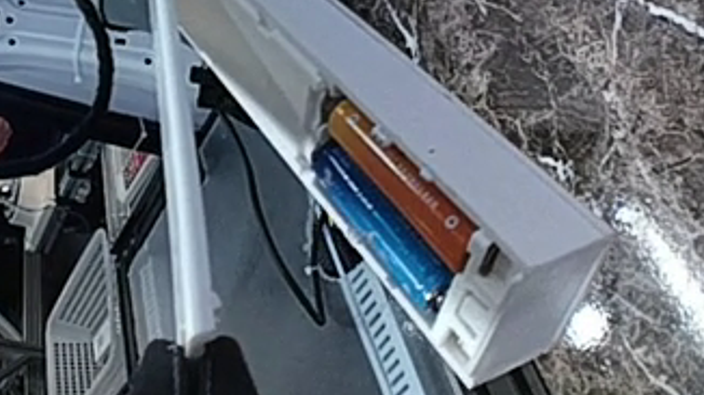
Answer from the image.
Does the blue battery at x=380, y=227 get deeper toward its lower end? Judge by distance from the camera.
nope

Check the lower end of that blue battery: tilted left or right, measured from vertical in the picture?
right

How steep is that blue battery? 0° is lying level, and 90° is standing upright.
7 degrees

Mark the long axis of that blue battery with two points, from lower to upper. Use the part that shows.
x=442, y=303 and x=318, y=150

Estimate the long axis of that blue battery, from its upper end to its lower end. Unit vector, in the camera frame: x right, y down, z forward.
x=0.49, y=0.61, z=-0.63

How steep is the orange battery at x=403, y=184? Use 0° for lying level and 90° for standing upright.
10 degrees

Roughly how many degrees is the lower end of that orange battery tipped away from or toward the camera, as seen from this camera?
toward by 36 degrees

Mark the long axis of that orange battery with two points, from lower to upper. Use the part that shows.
x=475, y=258 and x=332, y=111

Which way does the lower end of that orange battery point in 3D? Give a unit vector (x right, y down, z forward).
x=0.52, y=0.60, z=-0.60

